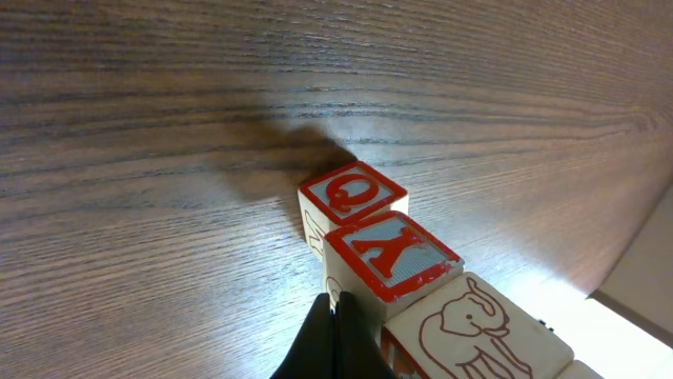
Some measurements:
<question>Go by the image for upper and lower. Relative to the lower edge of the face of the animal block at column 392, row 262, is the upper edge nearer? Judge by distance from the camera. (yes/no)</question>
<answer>no</answer>
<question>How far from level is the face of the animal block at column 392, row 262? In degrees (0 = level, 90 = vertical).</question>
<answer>88 deg</answer>
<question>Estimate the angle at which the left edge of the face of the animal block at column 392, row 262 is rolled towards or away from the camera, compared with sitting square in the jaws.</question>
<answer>1 deg away</answer>
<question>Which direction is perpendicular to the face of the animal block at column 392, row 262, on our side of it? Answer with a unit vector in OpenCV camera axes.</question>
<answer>[-0.01, -0.82, -0.58]</answer>
